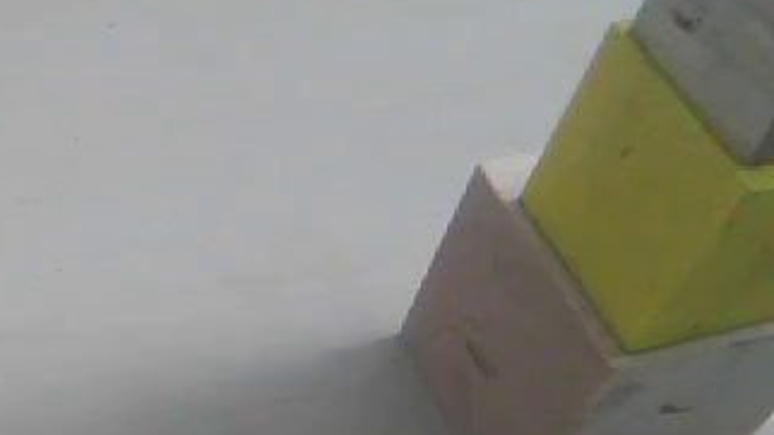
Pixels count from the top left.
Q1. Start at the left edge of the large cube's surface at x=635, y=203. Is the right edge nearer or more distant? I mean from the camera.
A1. nearer

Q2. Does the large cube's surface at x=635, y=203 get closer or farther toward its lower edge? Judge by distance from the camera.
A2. farther

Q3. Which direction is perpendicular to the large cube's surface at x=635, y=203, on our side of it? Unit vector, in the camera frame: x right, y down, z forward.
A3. (-0.85, 0.18, -0.50)

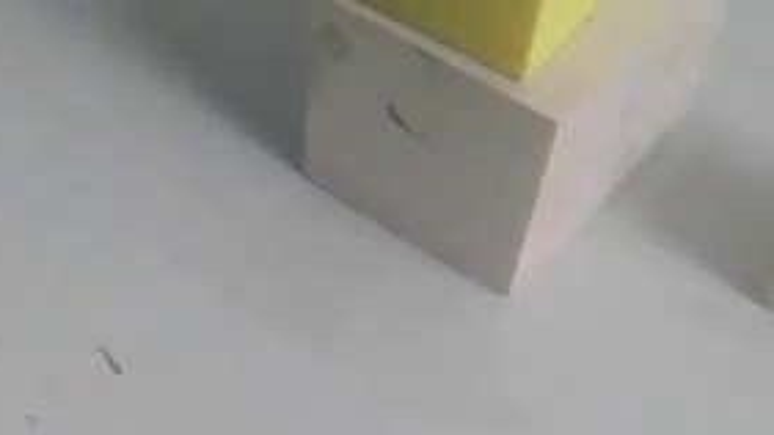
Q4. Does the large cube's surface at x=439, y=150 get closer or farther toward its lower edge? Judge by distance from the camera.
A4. farther

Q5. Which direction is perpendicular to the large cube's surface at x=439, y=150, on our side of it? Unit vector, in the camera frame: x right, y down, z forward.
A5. (-0.62, 0.60, -0.51)

